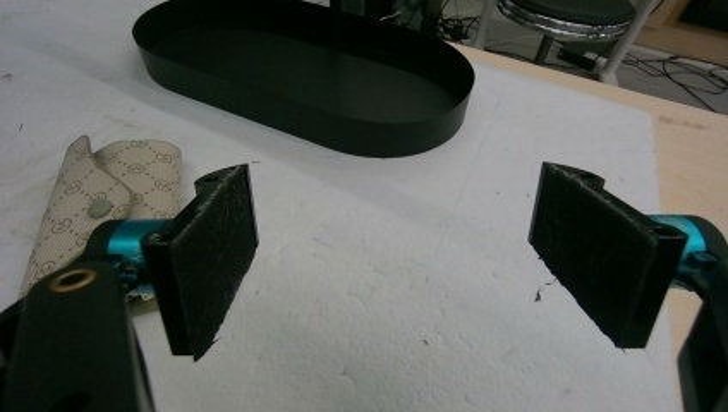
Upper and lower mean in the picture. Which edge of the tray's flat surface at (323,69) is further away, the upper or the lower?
the upper edge
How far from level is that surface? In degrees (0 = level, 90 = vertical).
1°
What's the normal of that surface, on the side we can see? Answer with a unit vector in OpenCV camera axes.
(0.06, -0.66, -0.75)
